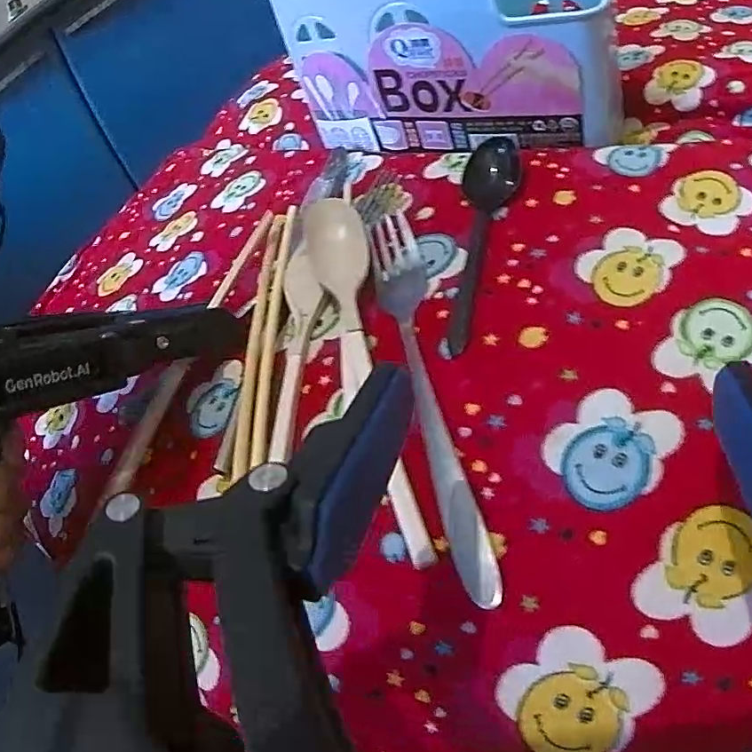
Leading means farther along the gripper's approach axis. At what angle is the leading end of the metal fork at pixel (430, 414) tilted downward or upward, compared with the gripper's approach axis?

24° upward

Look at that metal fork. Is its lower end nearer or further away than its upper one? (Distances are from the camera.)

nearer

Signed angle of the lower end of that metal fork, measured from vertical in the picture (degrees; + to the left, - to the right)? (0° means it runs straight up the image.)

-15

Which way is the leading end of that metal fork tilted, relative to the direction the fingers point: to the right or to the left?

to the left

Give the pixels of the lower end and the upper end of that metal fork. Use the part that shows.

(491, 608) and (385, 214)

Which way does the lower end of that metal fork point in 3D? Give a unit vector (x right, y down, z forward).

x=0.12, y=0.77, z=-0.62

